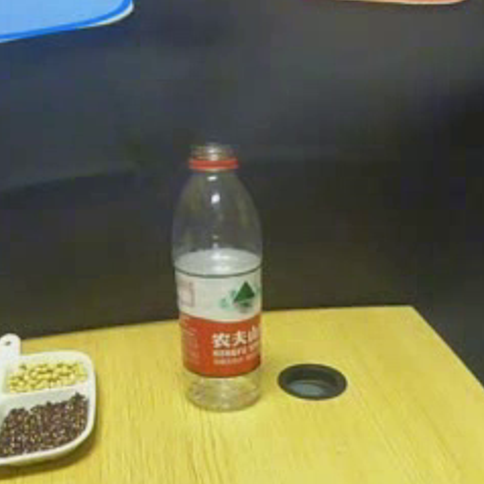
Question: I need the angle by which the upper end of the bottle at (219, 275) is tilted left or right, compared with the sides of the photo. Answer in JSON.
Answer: {"direction": "left", "degrees": 3}

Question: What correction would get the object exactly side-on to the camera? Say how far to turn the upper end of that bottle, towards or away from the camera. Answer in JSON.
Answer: {"turn": "away", "degrees": 10}

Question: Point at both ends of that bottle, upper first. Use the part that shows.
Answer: (211, 143) and (223, 409)

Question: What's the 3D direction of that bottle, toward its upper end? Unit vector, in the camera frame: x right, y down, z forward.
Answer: x=-0.02, y=-0.99, z=-0.11

